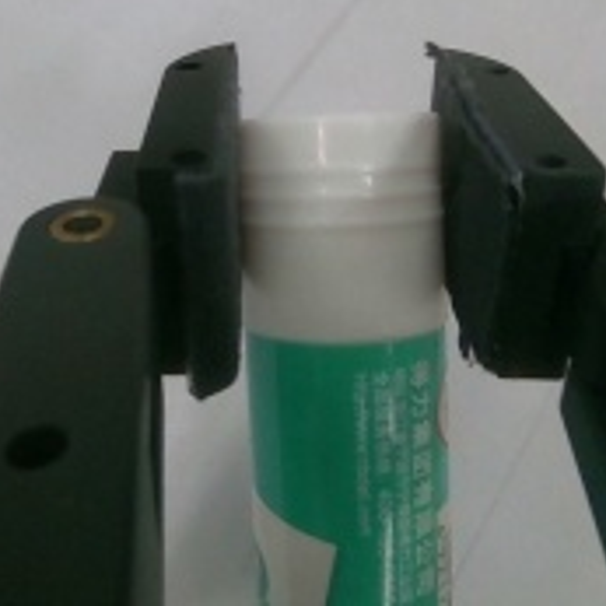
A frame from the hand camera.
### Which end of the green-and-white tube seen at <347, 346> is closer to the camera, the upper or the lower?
upper

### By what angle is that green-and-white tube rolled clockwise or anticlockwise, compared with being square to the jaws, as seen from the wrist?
3 deg anticlockwise

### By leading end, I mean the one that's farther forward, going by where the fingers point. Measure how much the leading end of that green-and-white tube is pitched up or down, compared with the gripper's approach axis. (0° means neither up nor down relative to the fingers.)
75 deg up

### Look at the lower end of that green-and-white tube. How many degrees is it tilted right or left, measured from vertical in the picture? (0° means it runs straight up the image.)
3 deg right

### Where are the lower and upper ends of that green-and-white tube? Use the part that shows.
<360, 605> and <334, 116>

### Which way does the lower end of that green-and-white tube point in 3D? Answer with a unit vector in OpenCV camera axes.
[0.05, 0.98, 0.19]

